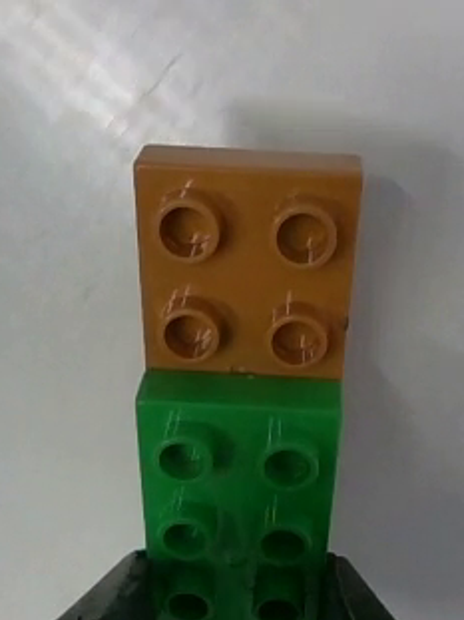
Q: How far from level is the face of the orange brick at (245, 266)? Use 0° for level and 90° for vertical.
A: 8°
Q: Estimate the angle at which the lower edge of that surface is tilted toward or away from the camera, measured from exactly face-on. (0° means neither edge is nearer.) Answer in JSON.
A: {"direction": "away", "degrees": 19}
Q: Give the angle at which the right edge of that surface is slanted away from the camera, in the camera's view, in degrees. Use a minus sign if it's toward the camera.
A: -4
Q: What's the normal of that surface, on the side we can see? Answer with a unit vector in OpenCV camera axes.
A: (-0.08, 0.38, -0.92)
